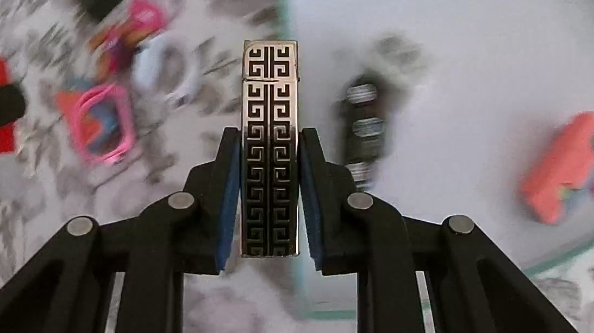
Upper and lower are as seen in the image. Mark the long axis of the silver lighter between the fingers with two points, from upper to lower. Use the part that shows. (272,40) and (268,258)
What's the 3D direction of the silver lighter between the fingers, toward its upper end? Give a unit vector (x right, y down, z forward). (0.01, -1.00, -0.02)
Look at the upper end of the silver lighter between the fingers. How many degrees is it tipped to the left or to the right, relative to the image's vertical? Right by 1°
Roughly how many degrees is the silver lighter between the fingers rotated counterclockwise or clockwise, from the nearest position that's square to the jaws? CW by 1°
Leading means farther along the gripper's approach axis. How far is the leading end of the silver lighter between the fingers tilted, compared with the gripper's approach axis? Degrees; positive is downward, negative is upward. -56
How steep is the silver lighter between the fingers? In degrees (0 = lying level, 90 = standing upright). 10°
